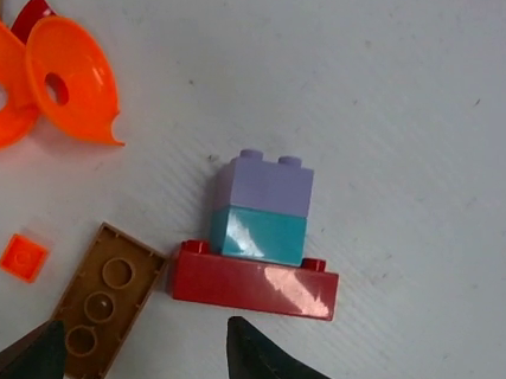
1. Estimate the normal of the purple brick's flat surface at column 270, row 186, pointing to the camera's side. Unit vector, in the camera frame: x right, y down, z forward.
x=0.26, y=-0.16, z=-0.95
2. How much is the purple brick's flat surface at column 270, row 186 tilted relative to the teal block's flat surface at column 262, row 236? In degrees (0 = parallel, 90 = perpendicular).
2 deg.
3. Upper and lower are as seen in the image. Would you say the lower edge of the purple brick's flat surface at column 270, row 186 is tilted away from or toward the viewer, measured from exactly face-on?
Toward the viewer.
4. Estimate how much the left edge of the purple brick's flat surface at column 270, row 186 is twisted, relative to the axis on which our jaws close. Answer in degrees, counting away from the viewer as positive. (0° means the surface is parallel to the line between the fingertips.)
-5
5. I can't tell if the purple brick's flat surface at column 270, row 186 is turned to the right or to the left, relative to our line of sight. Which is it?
To the right.
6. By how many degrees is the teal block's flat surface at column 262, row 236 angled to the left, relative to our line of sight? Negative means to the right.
-17
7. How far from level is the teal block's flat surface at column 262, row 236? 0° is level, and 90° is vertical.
1 deg.
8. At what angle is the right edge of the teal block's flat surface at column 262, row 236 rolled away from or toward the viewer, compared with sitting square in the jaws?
5 deg away from the viewer.
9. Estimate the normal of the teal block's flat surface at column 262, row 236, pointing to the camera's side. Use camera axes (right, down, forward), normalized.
x=0.27, y=-0.13, z=-0.95
